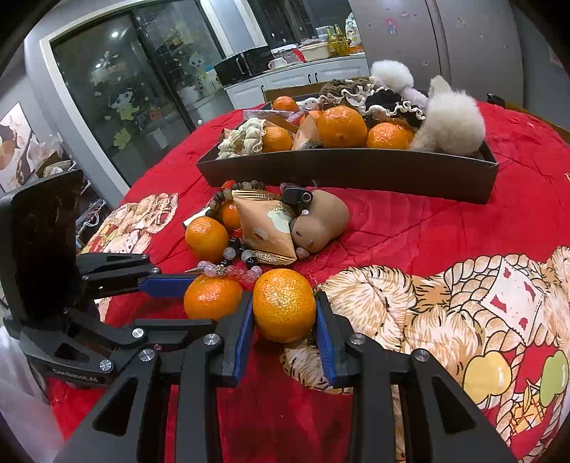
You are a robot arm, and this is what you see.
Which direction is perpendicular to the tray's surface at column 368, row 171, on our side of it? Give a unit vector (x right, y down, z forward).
(-0.40, 0.75, -0.52)
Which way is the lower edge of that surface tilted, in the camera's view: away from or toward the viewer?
Away.
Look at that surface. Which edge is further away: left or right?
Left.
